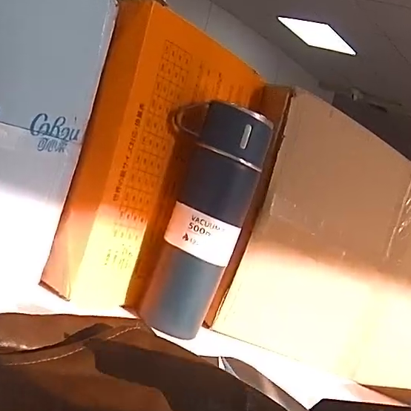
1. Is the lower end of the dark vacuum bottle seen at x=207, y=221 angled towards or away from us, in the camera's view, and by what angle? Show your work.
Ends: lower x=165, y=333; upper x=243, y=107
Axis, upper to lower (right, down, forward): x=-0.35, y=0.94, z=0.07
Result: 5° away
